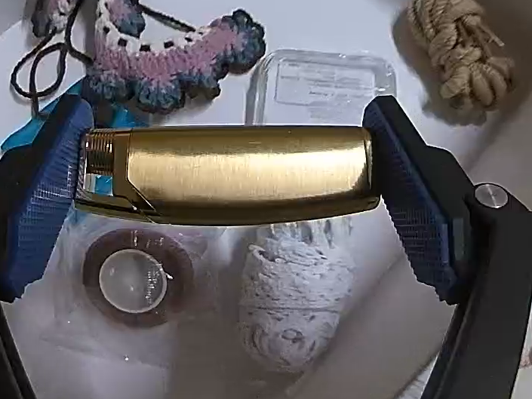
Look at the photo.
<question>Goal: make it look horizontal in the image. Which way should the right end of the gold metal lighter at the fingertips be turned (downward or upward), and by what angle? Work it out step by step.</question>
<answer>Ends: right (379, 171); left (75, 171)
Result: 0 degrees</answer>
